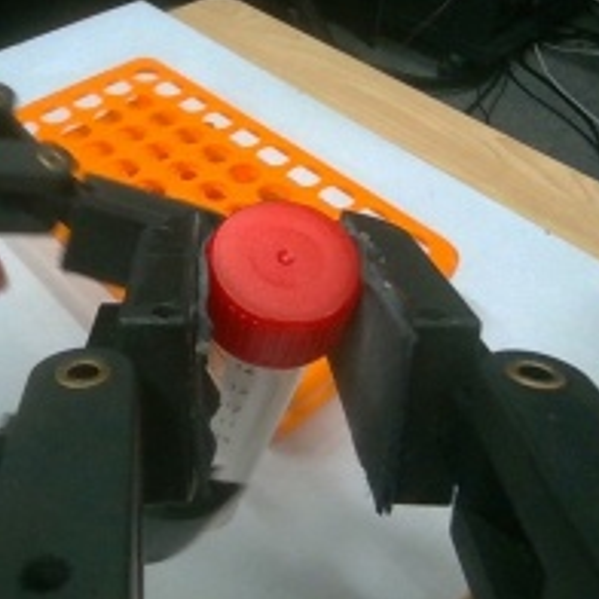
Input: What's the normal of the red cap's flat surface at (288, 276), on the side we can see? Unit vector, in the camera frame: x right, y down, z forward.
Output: (0.14, -0.58, -0.80)
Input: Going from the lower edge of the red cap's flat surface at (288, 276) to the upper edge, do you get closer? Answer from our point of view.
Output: Nope.
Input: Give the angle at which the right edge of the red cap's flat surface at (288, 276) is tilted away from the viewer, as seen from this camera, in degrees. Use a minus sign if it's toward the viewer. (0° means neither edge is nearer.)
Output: 9
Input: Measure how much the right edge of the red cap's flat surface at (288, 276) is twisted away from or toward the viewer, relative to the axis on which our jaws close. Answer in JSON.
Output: {"direction": "away", "degrees": 1}
